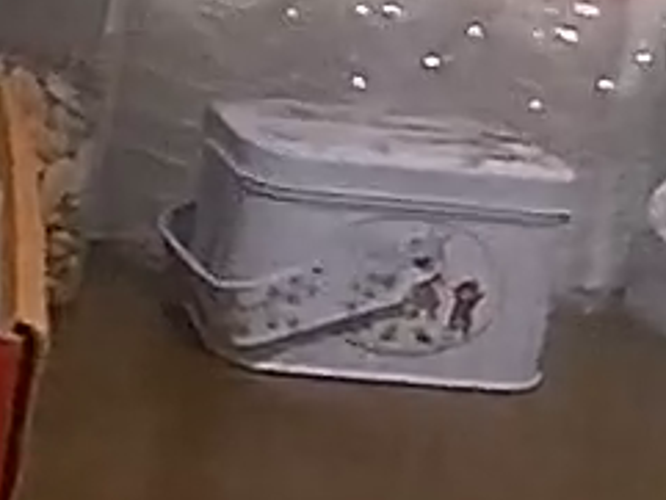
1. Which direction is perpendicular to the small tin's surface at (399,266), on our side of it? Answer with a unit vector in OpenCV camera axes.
x=0.30, y=0.23, z=-0.93
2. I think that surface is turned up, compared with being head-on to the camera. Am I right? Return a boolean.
false
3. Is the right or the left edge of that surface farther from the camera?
right
